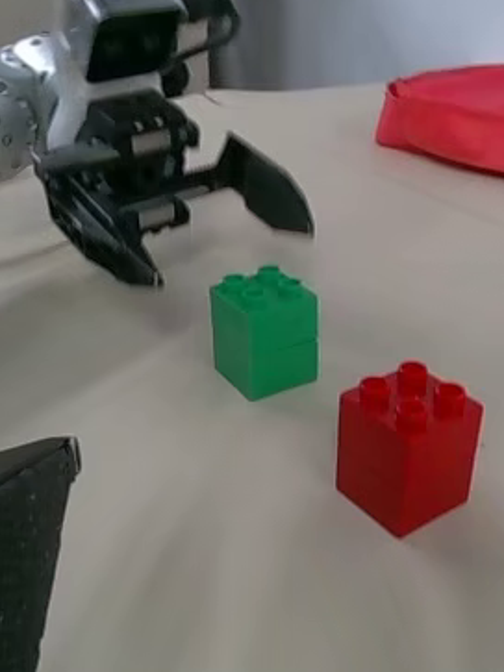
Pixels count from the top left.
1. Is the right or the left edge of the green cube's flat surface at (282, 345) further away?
Right
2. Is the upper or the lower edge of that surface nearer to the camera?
Upper
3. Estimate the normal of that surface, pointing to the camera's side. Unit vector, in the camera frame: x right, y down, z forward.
(0.46, 0.36, -0.81)
